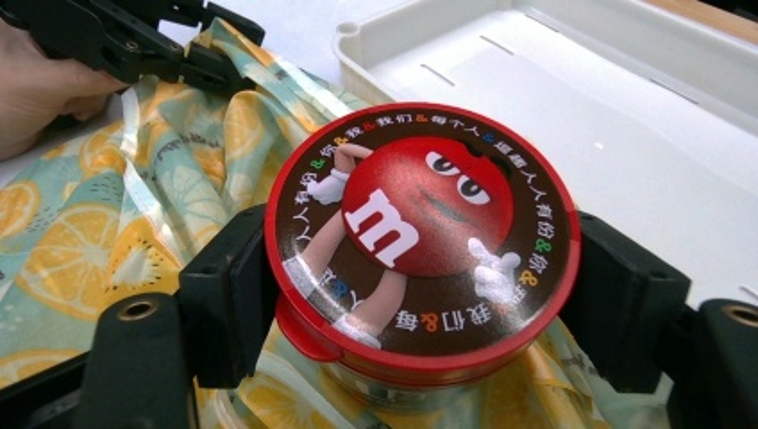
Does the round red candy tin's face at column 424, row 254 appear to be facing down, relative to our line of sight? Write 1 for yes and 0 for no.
0

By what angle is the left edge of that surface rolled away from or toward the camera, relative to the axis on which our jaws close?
0 deg

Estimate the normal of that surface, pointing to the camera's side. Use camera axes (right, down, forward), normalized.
(0.01, -0.51, -0.86)

